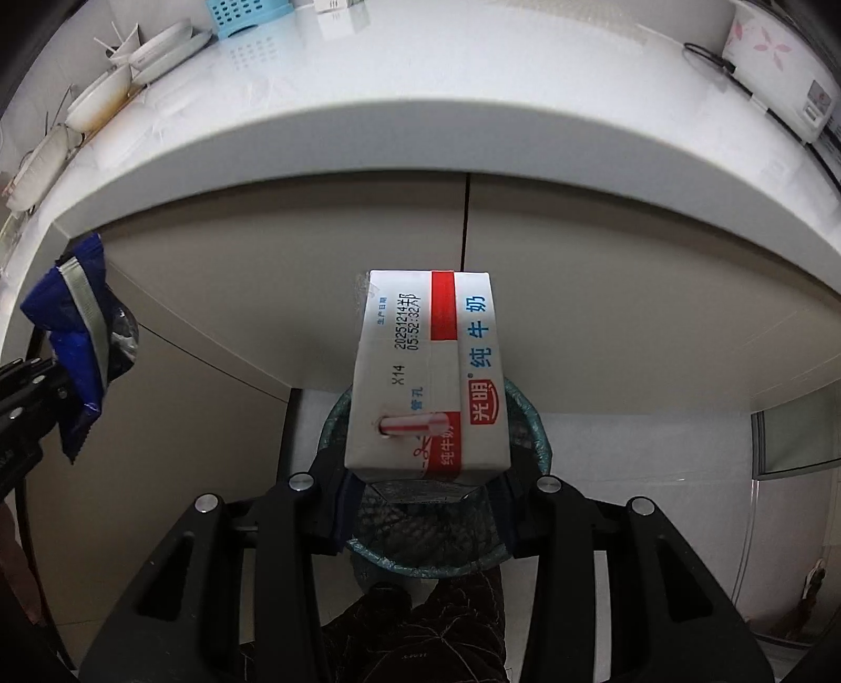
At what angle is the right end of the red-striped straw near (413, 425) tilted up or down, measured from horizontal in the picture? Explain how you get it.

Ends: right (449, 423); left (378, 427)
Result: Up by 4°.

